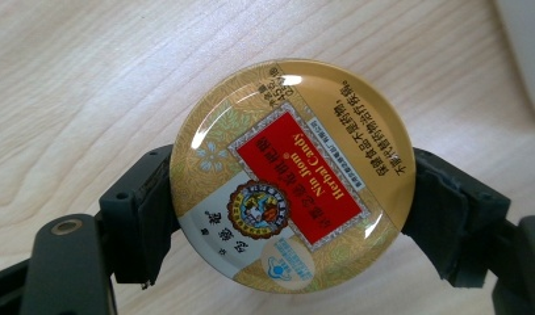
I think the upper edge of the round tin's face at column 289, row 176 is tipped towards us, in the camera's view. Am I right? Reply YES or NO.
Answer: YES
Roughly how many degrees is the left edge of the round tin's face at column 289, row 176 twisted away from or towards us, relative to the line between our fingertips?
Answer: Away by 1°.
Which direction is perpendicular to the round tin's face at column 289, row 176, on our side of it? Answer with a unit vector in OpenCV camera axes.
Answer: x=0.01, y=0.21, z=-0.98
